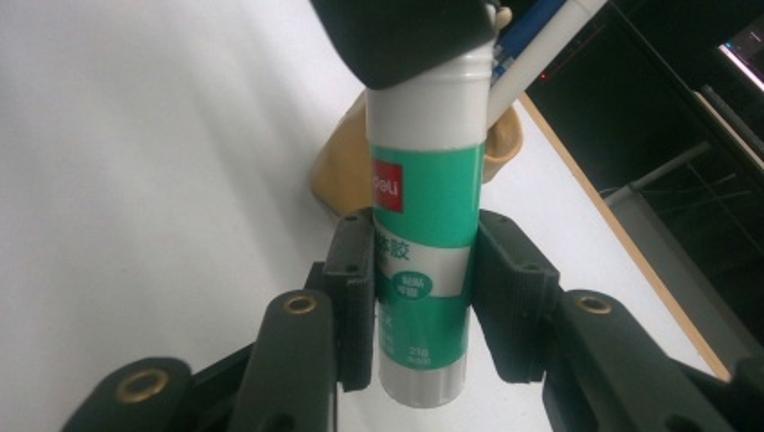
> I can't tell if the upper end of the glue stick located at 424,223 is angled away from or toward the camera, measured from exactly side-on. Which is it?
Toward
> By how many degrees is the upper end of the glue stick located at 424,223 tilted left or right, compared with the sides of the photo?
2° right
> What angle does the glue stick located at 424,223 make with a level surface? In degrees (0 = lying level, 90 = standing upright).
47°
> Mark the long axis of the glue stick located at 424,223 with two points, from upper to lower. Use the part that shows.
431,43 and 416,406
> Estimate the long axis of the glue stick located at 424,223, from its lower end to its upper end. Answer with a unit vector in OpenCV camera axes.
x=0.00, y=-0.92, z=-0.38
